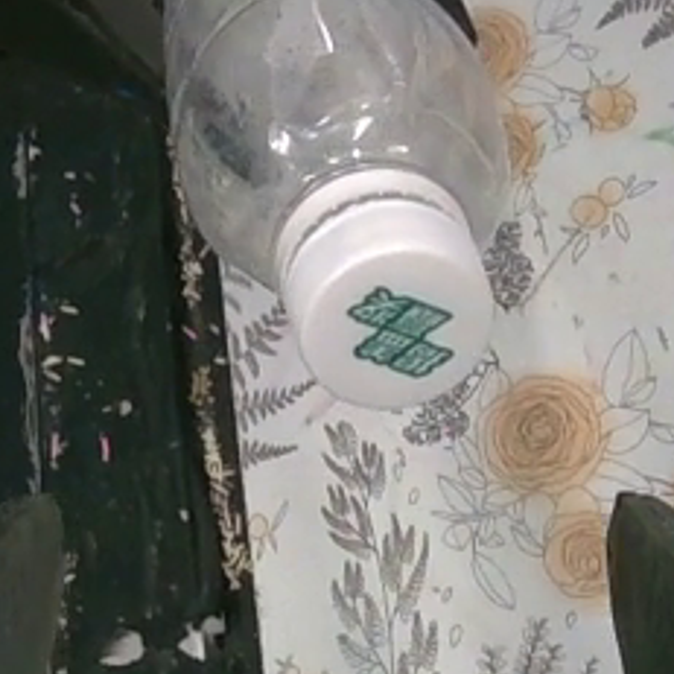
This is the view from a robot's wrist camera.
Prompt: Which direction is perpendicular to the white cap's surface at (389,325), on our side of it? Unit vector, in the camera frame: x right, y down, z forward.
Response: (0.11, 0.52, -0.85)

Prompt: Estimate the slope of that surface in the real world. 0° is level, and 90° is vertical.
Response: 59°

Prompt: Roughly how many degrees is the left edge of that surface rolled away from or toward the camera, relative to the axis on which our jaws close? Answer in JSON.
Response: {"direction": "toward", "degrees": 7}

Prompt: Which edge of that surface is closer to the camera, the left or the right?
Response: the left edge

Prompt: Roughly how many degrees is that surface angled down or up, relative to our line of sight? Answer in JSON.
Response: {"direction": "down", "degrees": 31}

